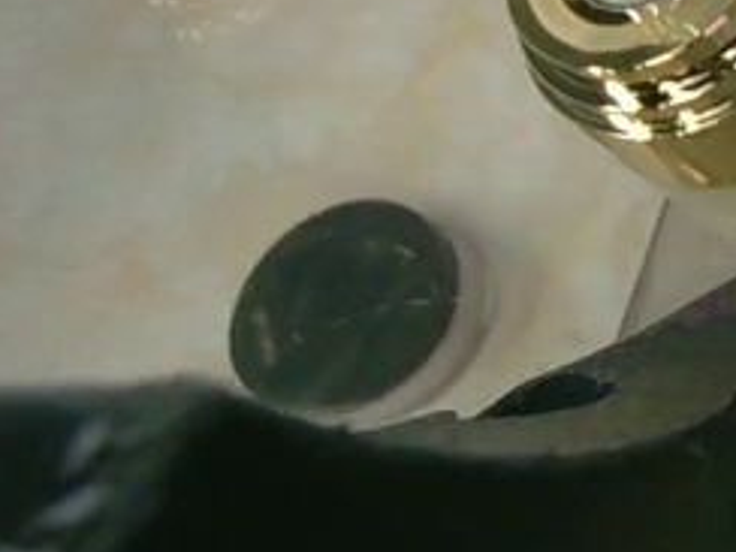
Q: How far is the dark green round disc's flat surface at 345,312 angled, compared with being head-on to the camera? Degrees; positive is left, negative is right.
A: 34
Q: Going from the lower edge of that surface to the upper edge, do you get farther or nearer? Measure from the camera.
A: Farther
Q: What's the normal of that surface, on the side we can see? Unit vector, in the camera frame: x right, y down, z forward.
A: [-0.54, -0.25, -0.80]
